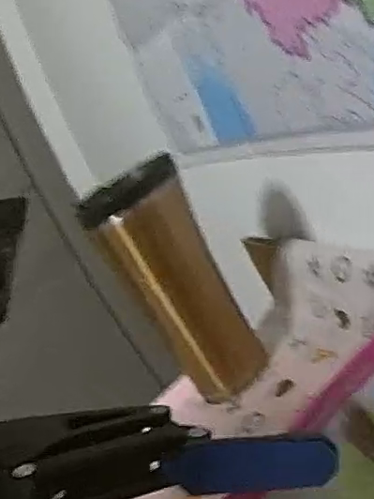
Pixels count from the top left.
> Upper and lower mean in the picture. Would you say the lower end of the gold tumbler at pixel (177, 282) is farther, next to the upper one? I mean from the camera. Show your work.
Ends: lower (245, 388); upper (115, 174)
Axis, upper to lower (right, down, forward): [0.50, 0.81, 0.32]
Result: yes
